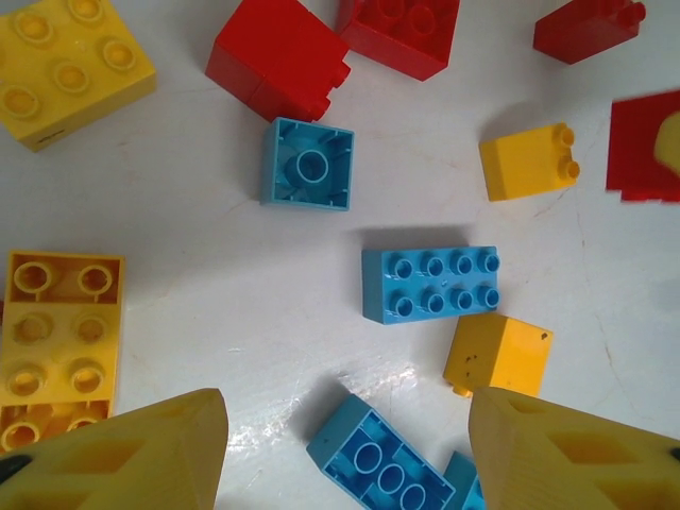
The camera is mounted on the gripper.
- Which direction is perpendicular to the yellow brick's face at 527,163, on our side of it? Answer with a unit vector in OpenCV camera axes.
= x=-0.42, y=0.23, z=-0.88
